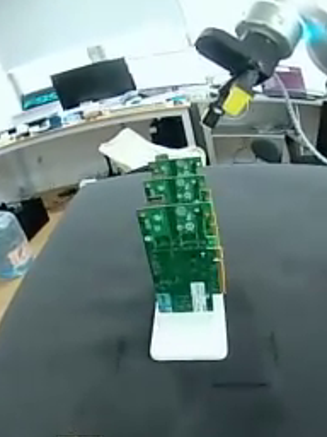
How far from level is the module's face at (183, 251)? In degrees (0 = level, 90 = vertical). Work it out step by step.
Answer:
Normal (right, down, forward): x=-0.04, y=0.40, z=-0.92
Up: x=-0.16, y=-0.90, z=-0.41
Result: 88 degrees
